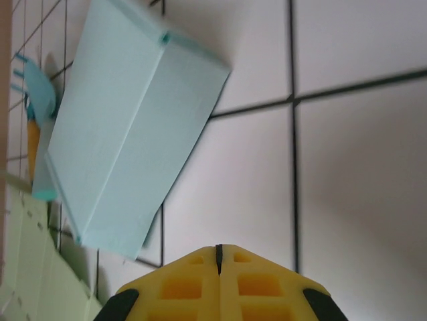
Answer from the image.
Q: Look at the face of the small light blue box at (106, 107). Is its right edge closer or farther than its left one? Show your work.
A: Normal (right, down, forward): x=-0.67, y=-0.04, z=-0.74
Result: closer
